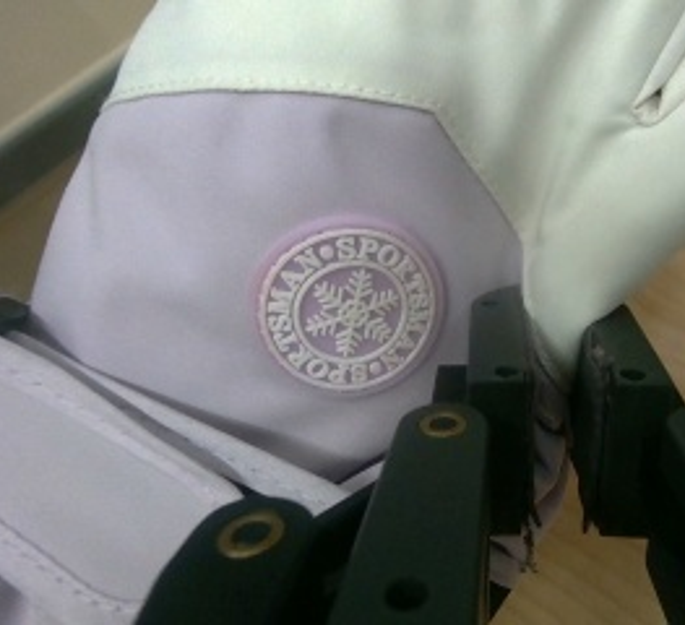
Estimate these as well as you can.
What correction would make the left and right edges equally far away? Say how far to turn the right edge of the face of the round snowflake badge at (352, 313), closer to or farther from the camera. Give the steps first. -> Normal (right, down, forward): [-0.05, 0.26, -0.96]
Result: Turn it 2 degrees farther from the camera.
